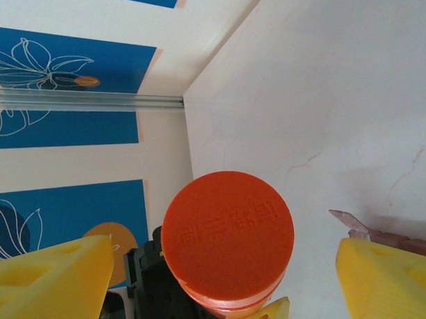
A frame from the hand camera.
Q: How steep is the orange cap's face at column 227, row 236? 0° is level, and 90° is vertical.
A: 63°
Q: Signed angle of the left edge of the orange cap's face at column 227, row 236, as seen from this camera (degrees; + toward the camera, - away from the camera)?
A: -6
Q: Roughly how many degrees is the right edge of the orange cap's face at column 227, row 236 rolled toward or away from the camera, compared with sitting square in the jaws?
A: 7° toward
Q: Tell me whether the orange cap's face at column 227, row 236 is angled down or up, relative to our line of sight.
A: up
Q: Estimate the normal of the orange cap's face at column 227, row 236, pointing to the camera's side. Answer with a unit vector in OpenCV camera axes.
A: (-0.15, -0.55, -0.82)
